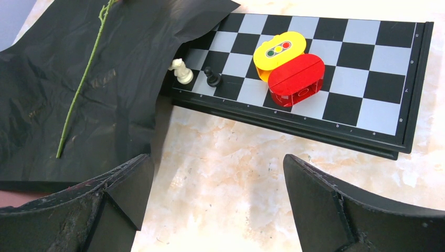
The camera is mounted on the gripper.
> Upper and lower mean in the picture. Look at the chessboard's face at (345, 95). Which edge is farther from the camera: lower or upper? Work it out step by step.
Normal (right, down, forward): [-0.31, -0.31, -0.90]
Result: Upper
